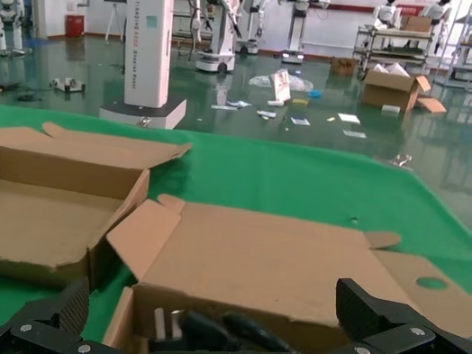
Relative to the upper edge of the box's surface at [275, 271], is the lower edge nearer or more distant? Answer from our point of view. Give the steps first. Normal (right, down, forward): [0.13, -0.96, -0.25]
Result: Nearer
